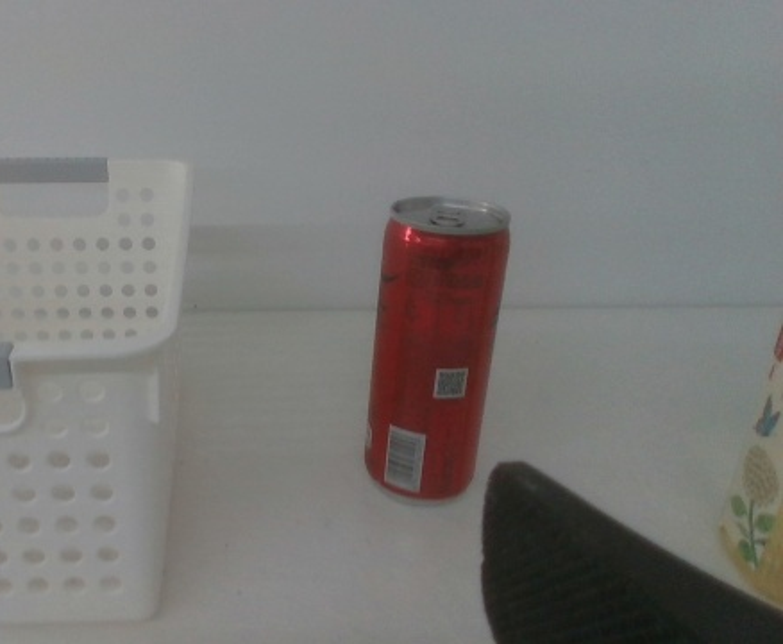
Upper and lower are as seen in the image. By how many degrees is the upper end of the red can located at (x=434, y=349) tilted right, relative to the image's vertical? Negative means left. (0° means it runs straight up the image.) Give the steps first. Ends: upper (x=445, y=197); lower (x=423, y=500)
Result: 4
